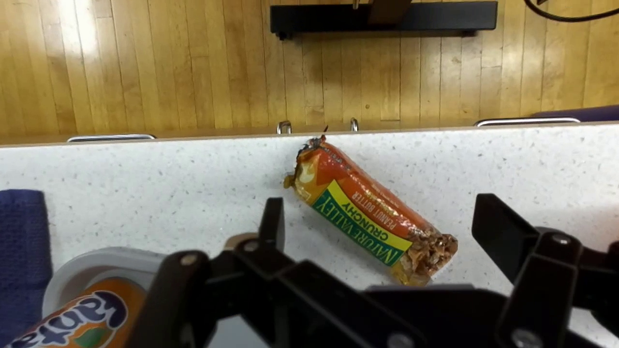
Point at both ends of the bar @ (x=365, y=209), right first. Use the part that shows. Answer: (x=440, y=271) and (x=296, y=153)
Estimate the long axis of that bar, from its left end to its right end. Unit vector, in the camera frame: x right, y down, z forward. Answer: x=0.77, y=0.64, z=-0.03
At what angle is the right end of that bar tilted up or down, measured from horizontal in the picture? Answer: 40 degrees down
